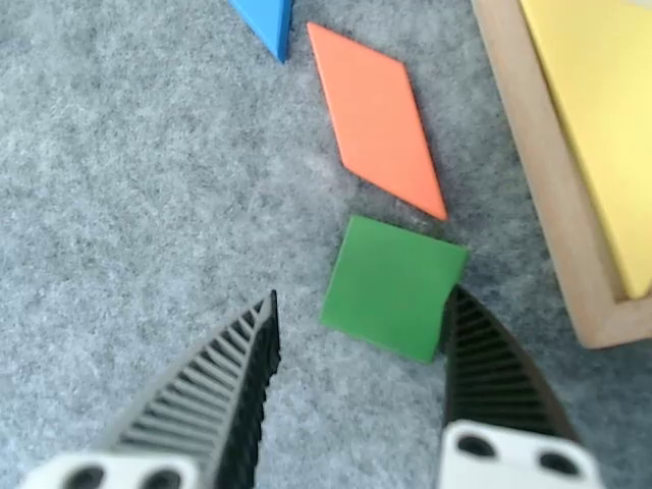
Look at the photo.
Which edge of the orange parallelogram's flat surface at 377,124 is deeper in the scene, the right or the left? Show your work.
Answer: Normal (right, down, forward): [-0.27, -0.02, -0.96]
Result: Left.
